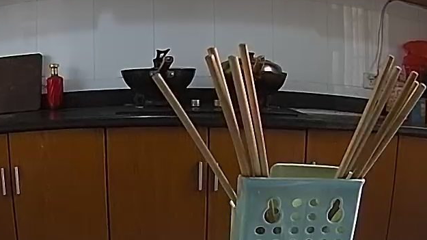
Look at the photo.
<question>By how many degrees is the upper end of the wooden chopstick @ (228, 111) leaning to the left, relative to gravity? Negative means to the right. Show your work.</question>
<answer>Ends: upper (208, 48); lower (247, 175)
Axis, lower to upper (right, down, forward): x=-0.27, y=-0.87, z=-0.41
Up: x=0.03, y=-1.00, z=-0.08
Result: 18</answer>
